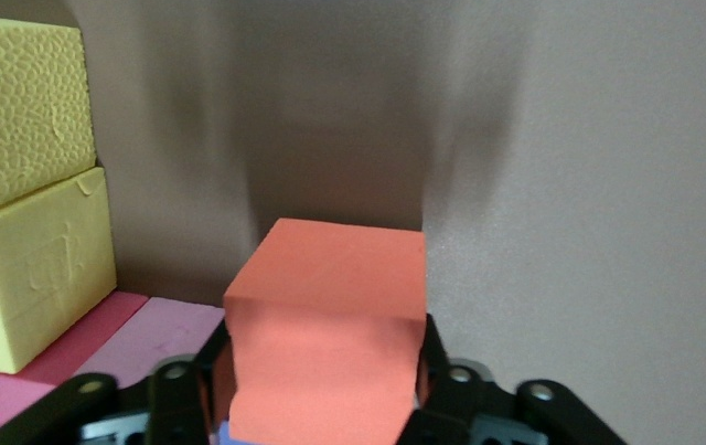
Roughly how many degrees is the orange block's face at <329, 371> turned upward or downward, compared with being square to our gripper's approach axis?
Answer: 12° down
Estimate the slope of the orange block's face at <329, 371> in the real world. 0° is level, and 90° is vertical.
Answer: 2°
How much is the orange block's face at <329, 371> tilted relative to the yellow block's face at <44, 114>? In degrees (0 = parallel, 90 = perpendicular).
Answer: 88°
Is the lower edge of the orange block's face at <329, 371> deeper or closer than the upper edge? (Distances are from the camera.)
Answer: deeper
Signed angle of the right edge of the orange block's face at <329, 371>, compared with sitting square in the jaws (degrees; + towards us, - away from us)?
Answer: 6
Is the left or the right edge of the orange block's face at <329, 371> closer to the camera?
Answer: right
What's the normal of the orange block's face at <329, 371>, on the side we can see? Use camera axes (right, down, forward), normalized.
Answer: (-0.11, 0.38, -0.92)
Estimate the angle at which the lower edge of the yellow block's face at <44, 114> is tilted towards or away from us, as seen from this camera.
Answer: 5° away
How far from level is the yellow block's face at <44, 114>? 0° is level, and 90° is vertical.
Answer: 89°
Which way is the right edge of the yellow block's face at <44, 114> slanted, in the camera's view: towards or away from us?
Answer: away
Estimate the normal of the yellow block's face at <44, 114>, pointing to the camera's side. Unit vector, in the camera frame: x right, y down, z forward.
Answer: (0.99, 0.13, -0.10)
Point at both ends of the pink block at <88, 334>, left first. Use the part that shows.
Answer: <29, 390> and <137, 288>
